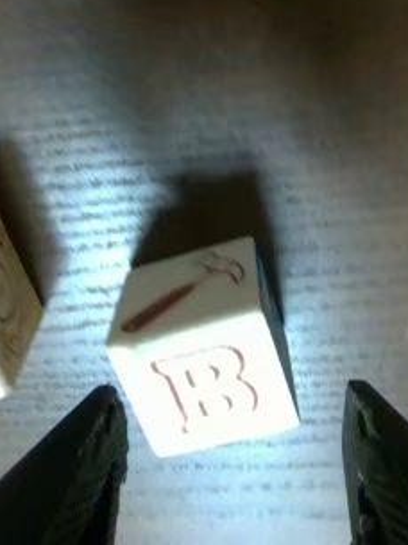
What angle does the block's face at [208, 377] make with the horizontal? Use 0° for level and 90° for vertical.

4 deg

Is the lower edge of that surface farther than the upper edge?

Yep

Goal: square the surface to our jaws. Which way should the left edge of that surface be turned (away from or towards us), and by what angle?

Turn it 2 deg away from us

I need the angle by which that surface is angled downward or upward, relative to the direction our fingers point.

4 deg upward

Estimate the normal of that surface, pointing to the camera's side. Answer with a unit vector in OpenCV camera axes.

[-0.01, 0.43, -0.90]

